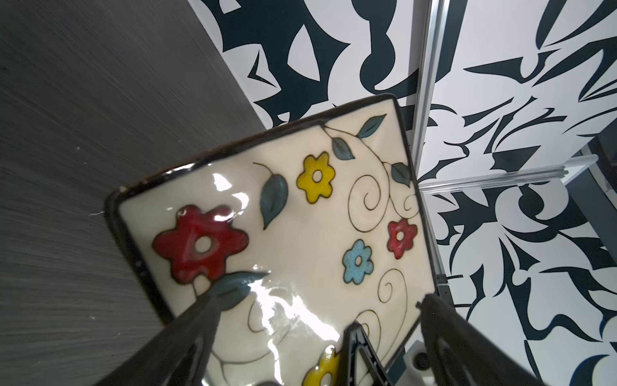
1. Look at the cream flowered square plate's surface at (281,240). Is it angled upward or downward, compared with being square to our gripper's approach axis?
upward
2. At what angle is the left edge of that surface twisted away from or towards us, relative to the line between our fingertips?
towards us by 33°
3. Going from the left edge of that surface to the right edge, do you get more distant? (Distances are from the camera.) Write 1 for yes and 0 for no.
1
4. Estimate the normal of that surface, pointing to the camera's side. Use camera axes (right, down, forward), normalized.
x=0.52, y=0.06, z=-0.85
